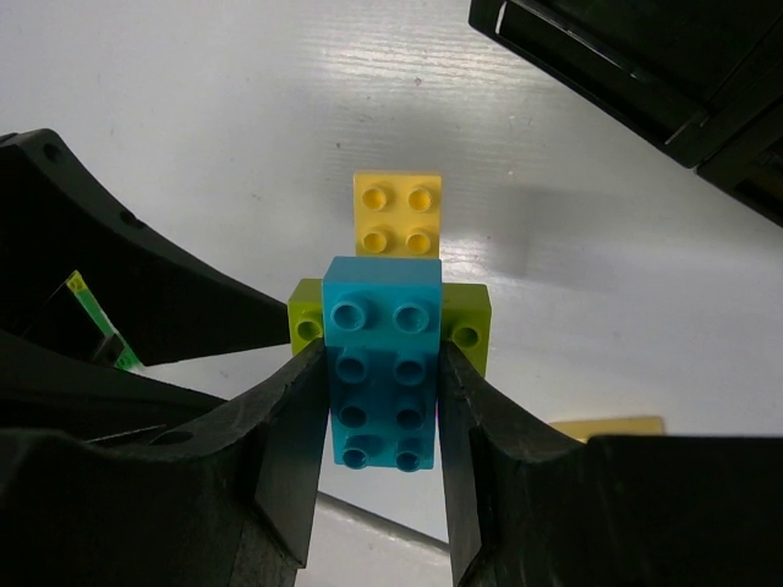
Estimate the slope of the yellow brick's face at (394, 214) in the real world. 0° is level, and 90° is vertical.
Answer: 22 degrees
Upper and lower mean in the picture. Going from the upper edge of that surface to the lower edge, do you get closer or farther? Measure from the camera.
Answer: farther
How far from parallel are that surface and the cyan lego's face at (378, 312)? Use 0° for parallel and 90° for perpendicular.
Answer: 3 degrees
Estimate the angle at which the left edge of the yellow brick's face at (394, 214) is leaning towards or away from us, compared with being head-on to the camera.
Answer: 3 degrees away
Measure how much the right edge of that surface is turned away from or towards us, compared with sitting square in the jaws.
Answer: 1 degree towards
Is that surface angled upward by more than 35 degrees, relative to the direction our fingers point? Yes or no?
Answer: no
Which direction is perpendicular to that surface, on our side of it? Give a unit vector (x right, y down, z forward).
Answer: [-0.05, 0.40, -0.91]
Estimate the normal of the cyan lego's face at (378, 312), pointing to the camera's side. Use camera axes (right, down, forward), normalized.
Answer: [-0.06, 0.35, -0.93]
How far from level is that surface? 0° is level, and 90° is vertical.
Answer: 21 degrees
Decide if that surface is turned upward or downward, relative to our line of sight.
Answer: down
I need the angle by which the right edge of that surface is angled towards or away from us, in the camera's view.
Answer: 5 degrees towards
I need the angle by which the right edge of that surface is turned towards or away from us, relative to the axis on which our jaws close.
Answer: 2 degrees towards
